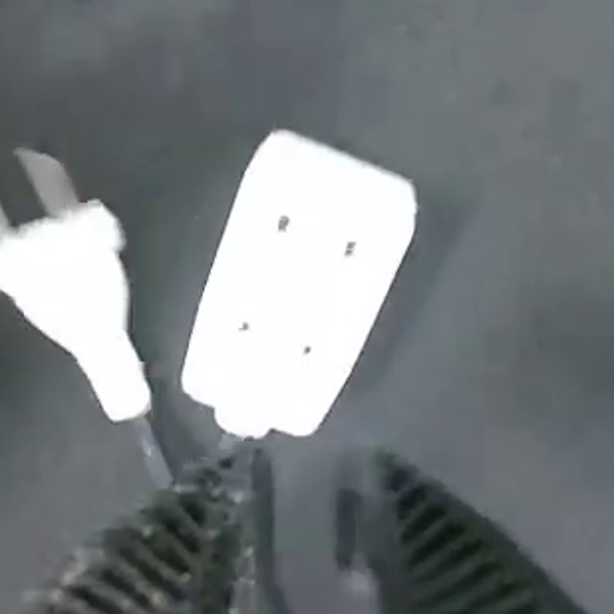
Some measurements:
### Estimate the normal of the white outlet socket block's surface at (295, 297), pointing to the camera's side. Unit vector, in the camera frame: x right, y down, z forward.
x=-0.05, y=0.33, z=-0.94

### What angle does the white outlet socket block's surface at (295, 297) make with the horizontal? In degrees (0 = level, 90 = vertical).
5°

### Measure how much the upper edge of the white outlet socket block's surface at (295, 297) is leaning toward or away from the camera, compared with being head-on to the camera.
toward the camera by 19°

